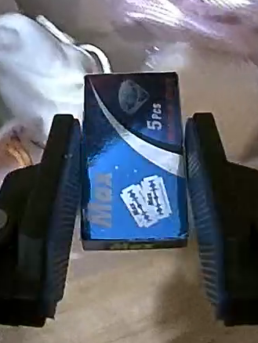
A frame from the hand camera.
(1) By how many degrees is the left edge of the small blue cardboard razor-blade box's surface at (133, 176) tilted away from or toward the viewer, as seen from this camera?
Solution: 0°.
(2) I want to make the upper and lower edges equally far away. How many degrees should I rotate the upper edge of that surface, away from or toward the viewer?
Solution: Turn it toward the viewer by 13°.
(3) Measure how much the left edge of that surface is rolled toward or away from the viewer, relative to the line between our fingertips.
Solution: Away by 1°.
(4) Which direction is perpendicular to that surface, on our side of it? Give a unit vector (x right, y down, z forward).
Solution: [-0.01, -0.24, -0.97]
